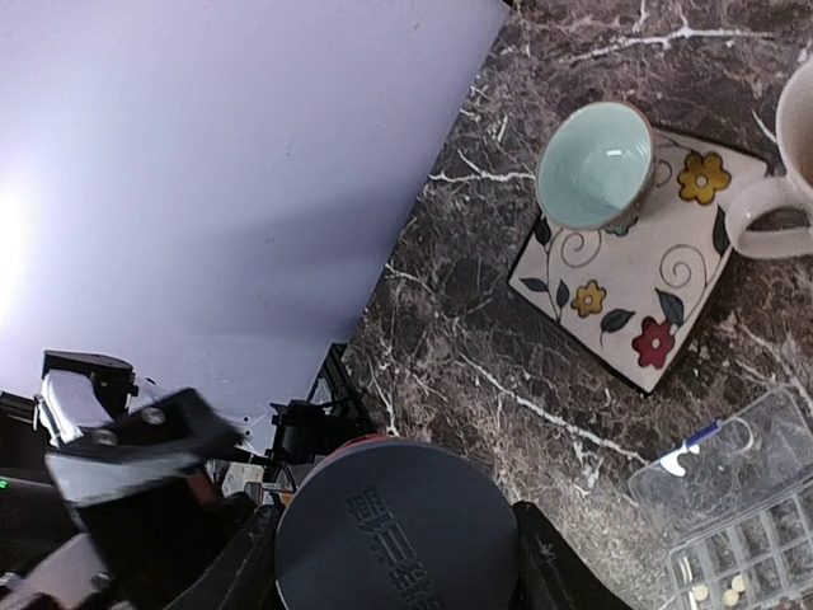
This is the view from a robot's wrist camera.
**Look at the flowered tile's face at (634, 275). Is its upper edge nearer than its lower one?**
no

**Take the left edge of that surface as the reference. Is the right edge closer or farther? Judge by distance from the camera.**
closer

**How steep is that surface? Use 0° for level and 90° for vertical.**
1 degree

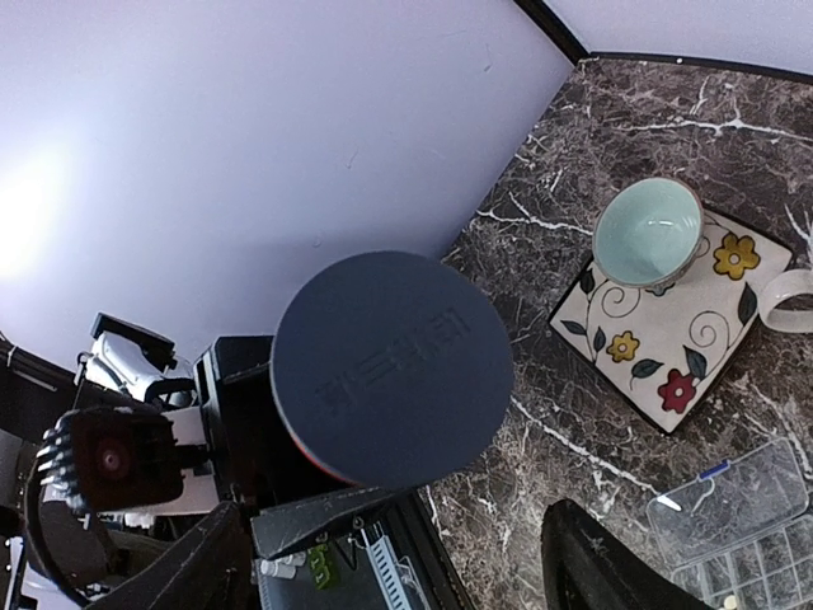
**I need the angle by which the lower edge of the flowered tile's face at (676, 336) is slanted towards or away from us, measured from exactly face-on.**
23 degrees towards

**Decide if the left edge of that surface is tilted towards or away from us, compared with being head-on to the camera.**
away

